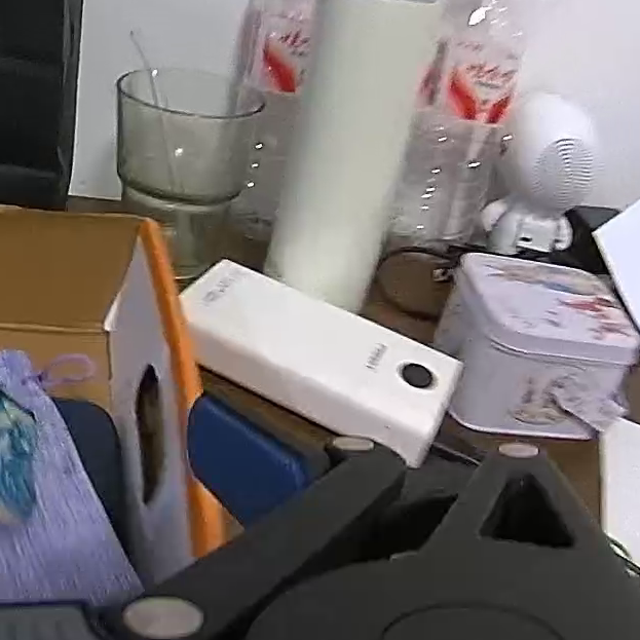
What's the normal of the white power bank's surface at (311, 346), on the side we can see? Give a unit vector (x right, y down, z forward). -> x=0.23, y=-0.77, z=-0.59
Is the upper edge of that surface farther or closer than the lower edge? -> farther
